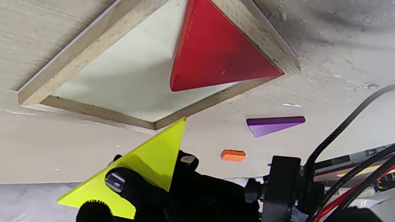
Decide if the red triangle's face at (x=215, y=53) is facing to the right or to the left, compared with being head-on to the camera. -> right
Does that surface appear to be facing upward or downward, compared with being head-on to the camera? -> down
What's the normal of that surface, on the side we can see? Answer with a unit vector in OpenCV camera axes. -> (0.21, 0.91, -0.36)
